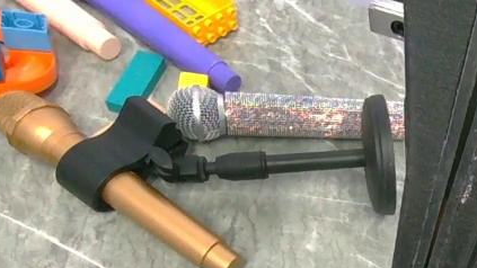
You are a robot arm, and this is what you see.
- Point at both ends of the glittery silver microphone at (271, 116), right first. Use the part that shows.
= (363, 119) and (167, 112)
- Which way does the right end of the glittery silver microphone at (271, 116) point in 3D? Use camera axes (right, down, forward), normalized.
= x=1.00, y=-0.02, z=0.04
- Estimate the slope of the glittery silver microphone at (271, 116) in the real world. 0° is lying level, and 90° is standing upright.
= 3 deg
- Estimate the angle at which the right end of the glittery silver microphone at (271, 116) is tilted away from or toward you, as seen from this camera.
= away by 6 deg
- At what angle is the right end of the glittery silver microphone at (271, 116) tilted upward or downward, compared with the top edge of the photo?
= down by 2 deg
